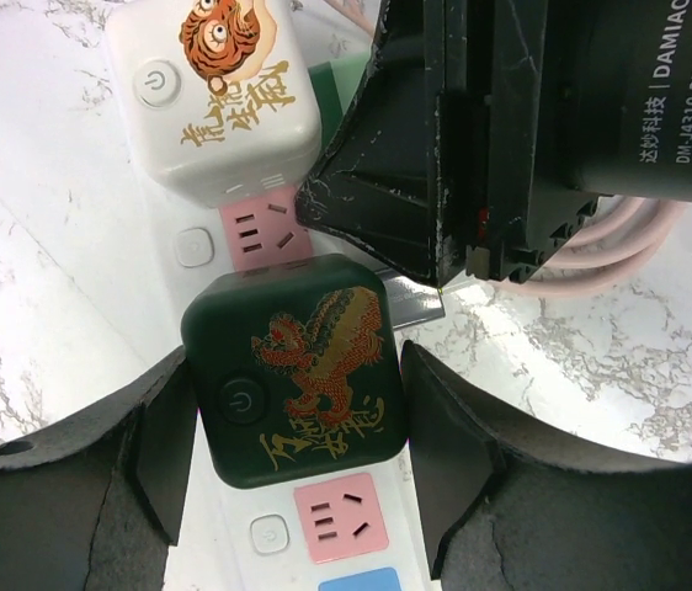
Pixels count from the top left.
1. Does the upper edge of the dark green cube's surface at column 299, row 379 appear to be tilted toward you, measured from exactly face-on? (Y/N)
Y
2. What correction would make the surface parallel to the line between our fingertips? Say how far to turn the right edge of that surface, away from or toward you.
Turn it 2 degrees toward me.
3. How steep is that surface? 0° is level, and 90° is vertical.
10 degrees.
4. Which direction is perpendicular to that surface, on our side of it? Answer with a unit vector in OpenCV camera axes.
(0.12, 0.12, -0.99)
